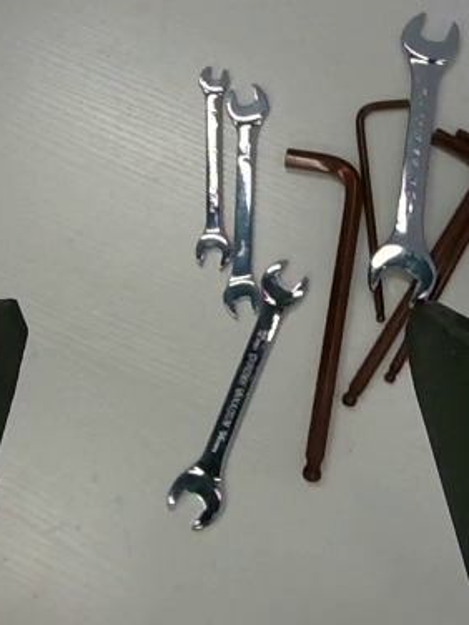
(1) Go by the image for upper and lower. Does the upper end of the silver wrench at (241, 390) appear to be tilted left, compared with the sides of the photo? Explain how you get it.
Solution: Ends: upper (291, 264); lower (186, 525)
Result: no
